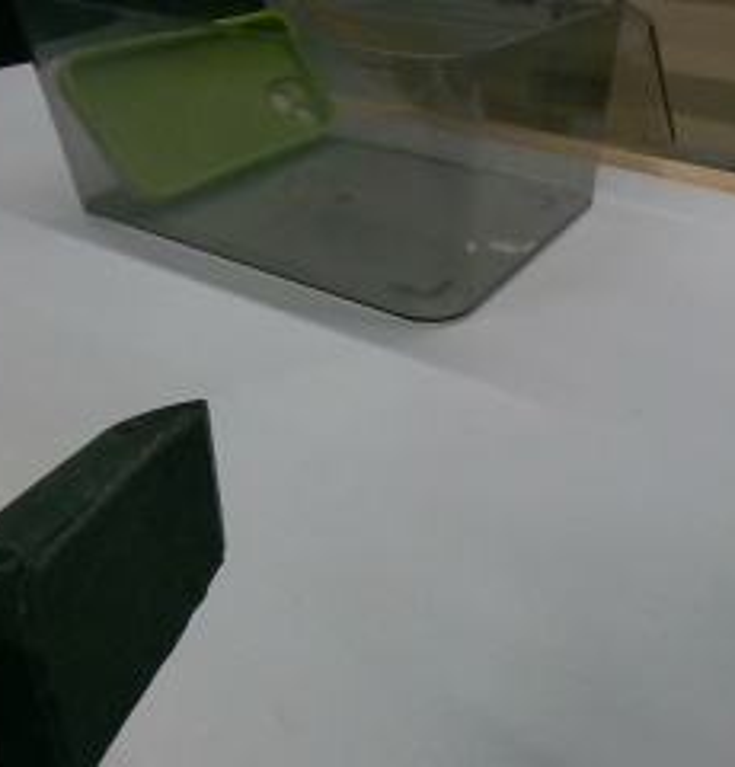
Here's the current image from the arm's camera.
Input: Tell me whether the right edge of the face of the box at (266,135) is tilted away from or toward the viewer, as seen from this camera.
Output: toward
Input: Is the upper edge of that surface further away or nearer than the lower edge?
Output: nearer
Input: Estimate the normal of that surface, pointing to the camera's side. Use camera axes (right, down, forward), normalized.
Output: (-0.58, 0.53, -0.62)
